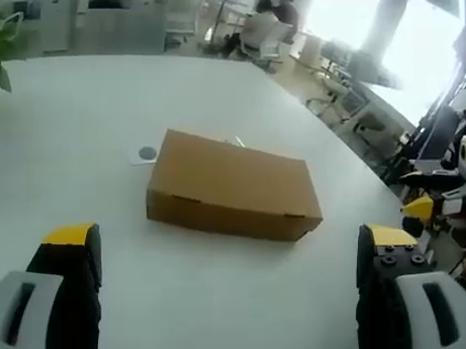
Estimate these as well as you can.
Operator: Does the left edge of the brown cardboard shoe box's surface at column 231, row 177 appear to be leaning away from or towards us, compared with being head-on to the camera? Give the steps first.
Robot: Normal (right, down, forward): (0.30, -0.65, -0.70)
Result: Towards
